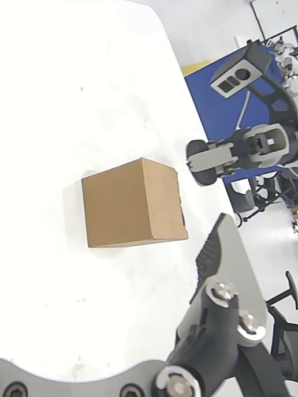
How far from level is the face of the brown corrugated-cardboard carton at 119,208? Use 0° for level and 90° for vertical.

88°

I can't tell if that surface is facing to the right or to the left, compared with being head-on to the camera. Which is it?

To the left

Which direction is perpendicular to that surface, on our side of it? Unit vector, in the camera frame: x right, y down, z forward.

x=-0.47, y=-0.06, z=-0.88

